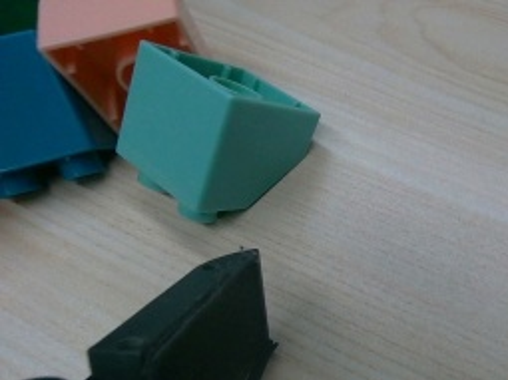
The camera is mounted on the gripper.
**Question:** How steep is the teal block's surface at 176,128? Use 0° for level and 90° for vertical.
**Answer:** 43 degrees

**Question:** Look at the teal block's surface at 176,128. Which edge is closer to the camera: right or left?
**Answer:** The right edge

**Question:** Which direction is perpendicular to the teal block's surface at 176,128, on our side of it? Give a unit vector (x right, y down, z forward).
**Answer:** x=-0.70, y=0.05, z=-0.71

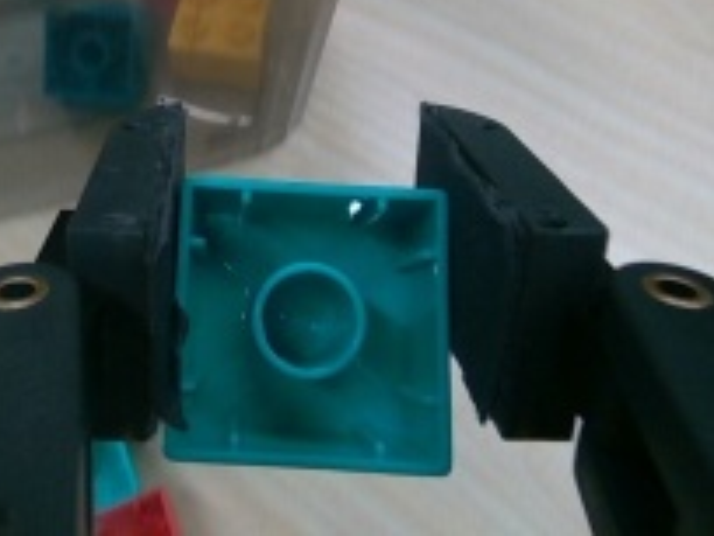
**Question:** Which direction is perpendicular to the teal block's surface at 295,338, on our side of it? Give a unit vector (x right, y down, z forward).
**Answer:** x=0.14, y=-0.08, z=-0.99

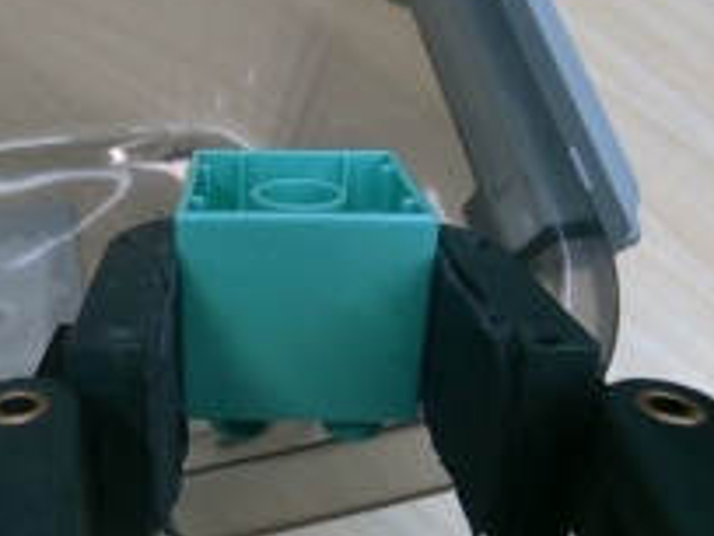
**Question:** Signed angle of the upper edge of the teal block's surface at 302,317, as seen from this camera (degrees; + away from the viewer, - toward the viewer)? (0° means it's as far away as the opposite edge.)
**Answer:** -17

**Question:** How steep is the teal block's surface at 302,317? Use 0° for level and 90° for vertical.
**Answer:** 37 degrees

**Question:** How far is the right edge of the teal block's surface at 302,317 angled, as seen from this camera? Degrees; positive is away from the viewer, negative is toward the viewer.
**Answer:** 4

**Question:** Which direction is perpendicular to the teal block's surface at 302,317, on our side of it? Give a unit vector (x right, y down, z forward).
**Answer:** x=0.13, y=0.23, z=-0.96

